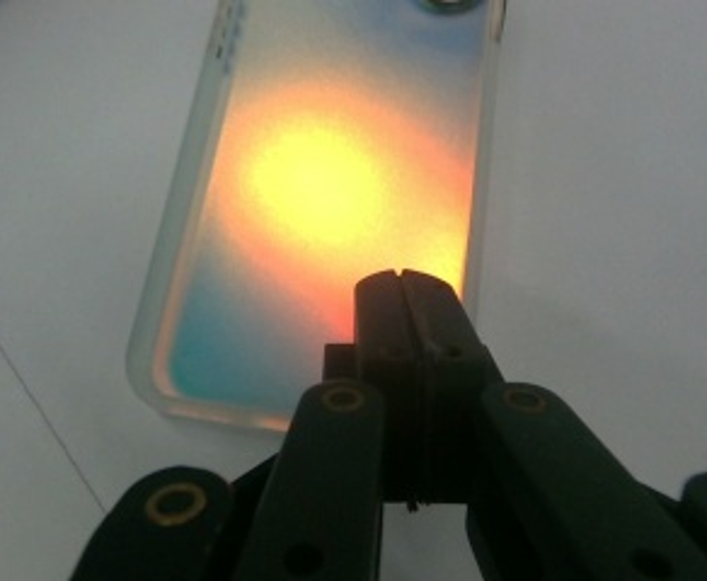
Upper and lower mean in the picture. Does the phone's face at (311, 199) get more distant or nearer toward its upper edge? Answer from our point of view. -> more distant
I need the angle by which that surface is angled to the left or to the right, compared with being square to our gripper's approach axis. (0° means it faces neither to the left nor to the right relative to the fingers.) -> to the left by 10 deg
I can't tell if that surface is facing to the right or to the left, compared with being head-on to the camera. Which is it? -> to the left
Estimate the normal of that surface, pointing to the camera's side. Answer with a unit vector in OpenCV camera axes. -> (-0.13, -0.26, -0.96)
